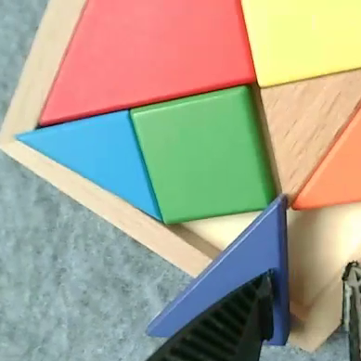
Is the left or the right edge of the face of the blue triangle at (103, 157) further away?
The left edge.
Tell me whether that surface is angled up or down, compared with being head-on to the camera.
Down.
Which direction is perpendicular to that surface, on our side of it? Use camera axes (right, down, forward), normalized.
[-0.40, 0.25, -0.88]
